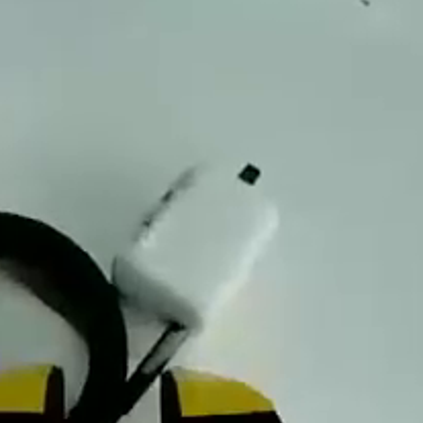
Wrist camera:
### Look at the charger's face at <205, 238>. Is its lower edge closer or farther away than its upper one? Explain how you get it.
Normal (right, down, forward): [0.21, -0.44, -0.87]
Result: Closer

